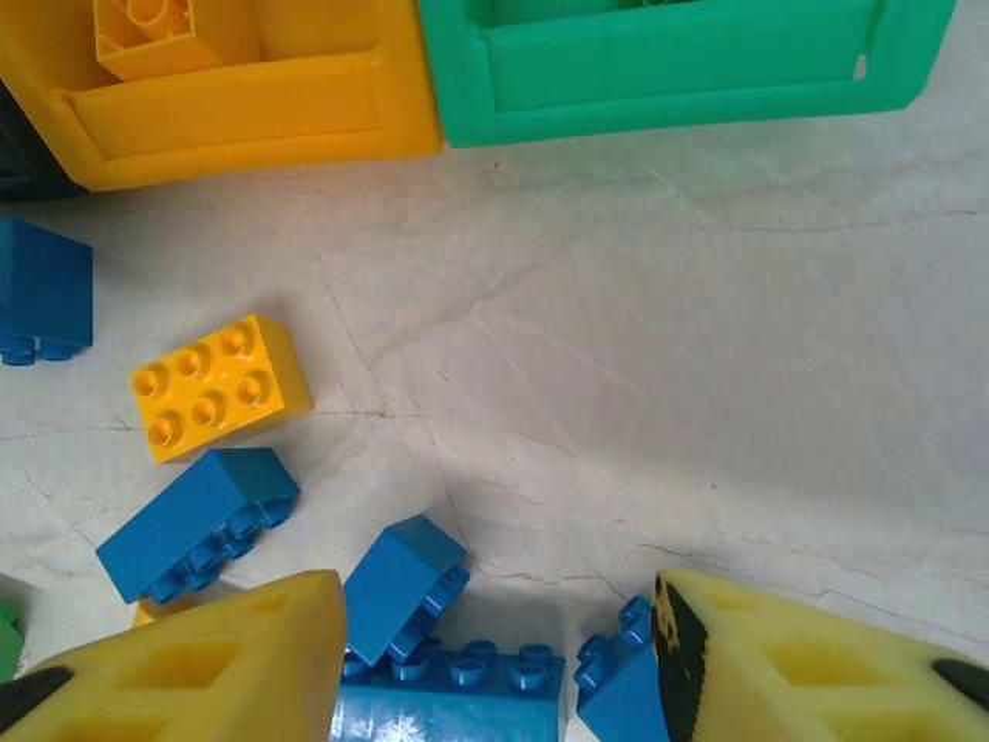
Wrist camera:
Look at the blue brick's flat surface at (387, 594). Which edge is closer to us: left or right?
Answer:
the right edge
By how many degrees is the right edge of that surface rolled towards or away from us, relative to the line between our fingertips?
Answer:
10 degrees towards us
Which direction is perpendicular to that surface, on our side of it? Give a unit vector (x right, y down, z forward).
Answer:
x=-0.18, y=-0.12, z=-0.98
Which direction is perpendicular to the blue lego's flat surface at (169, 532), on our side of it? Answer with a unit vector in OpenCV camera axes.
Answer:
x=-0.19, y=-0.12, z=-0.98
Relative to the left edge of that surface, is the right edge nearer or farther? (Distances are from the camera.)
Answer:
nearer
